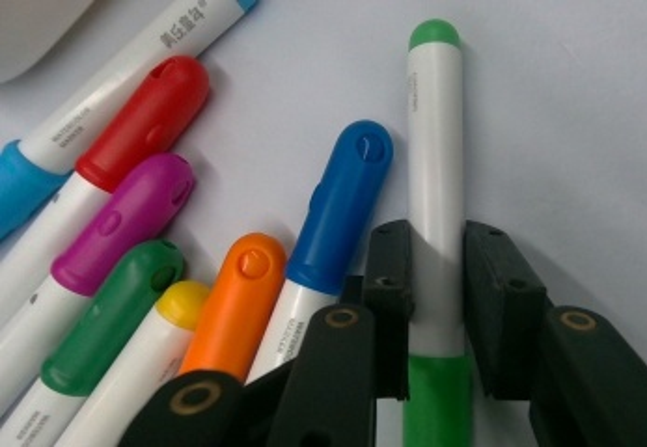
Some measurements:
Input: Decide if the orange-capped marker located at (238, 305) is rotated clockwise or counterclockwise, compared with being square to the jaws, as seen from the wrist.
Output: CW
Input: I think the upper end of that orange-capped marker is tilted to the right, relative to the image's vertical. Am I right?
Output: yes
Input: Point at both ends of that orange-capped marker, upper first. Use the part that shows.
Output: (265, 235) and (209, 382)
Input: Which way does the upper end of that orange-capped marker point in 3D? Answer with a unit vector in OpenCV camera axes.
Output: x=0.34, y=-0.94, z=0.05
